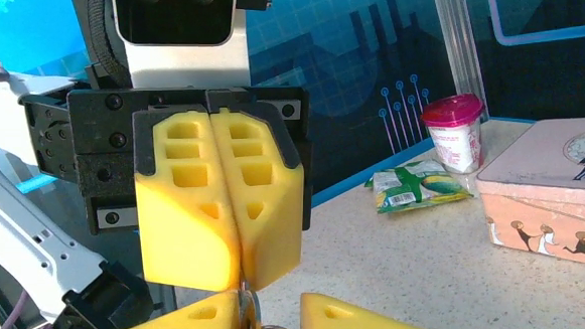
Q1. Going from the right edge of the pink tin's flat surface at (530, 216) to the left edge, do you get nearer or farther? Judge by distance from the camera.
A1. farther

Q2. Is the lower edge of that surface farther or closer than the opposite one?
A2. farther

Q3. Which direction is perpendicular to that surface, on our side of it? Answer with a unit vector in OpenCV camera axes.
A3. x=-0.72, y=0.46, z=-0.51

